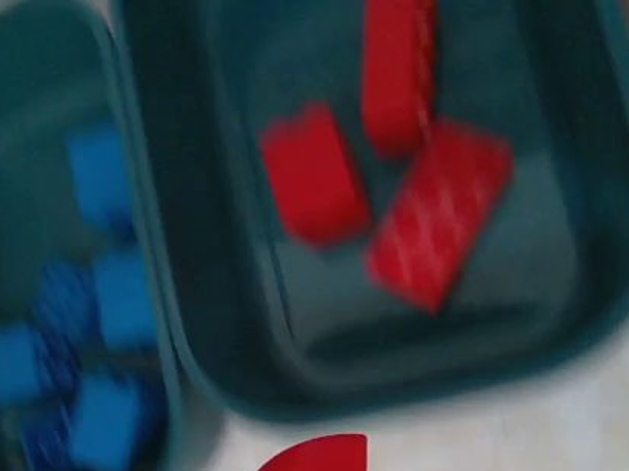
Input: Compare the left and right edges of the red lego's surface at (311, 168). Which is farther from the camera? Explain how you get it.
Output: Normal (right, down, forward): x=-0.29, y=-0.24, z=-0.93
Result: Left
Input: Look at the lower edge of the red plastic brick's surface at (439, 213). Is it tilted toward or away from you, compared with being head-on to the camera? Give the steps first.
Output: Normal (right, down, forward): x=-0.29, y=-0.22, z=-0.93
Result: Toward
